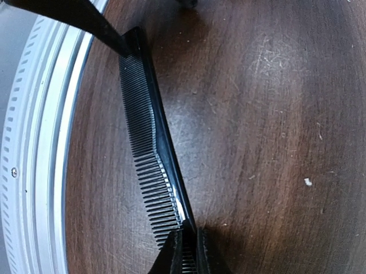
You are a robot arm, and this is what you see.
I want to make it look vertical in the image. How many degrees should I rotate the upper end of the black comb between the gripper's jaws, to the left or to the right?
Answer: turn it right by 12°
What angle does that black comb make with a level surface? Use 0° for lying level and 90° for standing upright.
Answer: 0°
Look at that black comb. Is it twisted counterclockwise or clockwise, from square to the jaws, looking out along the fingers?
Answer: CCW
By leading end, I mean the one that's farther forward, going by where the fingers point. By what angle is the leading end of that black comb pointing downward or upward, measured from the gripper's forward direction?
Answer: up by 57°
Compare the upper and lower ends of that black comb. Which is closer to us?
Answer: lower
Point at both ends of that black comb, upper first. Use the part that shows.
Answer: (129, 28) and (177, 243)
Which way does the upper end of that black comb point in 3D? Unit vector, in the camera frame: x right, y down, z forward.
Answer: [-0.24, -0.96, 0.17]
